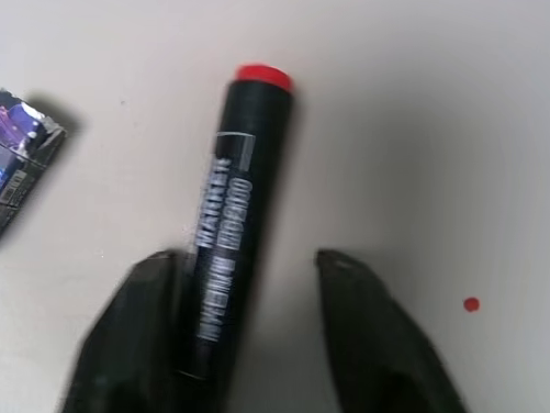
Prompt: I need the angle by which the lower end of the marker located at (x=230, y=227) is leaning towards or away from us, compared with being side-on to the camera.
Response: towards by 7 degrees

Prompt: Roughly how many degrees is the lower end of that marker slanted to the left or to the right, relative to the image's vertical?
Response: left by 12 degrees

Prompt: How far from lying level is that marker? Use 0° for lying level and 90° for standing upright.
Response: 3 degrees

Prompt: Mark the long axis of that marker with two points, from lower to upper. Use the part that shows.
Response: (x=196, y=385) and (x=264, y=65)

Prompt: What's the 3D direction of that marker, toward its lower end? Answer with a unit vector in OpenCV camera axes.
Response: [-0.20, 0.97, -0.17]

